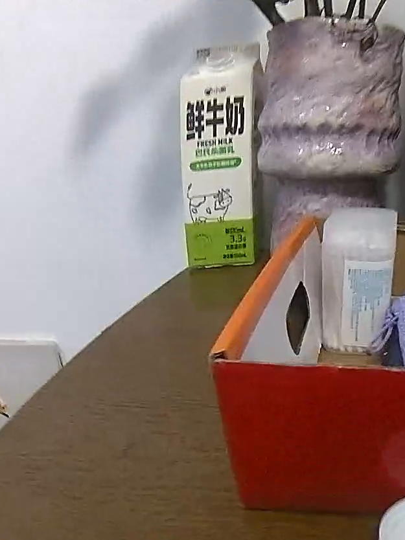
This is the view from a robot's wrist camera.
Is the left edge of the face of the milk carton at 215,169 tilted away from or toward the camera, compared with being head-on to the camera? away from the camera
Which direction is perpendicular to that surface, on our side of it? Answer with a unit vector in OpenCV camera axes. (-0.27, 0.29, -0.92)
